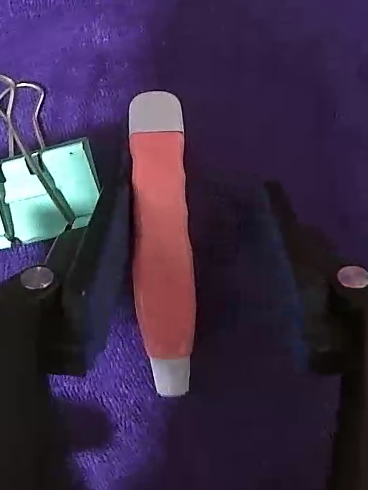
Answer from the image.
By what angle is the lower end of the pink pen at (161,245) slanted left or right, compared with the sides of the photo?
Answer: 4° right
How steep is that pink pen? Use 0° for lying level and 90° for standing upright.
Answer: 0°
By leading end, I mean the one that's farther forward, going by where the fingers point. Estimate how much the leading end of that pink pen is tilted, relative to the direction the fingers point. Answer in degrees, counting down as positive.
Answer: -48
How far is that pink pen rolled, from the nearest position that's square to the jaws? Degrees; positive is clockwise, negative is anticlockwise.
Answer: -7
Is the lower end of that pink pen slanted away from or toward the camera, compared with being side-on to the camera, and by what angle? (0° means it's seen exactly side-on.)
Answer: 6° toward
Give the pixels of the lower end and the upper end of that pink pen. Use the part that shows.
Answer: (175,397) and (151,91)
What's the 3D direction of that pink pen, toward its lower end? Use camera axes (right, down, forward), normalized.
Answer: (0.08, 0.99, -0.09)
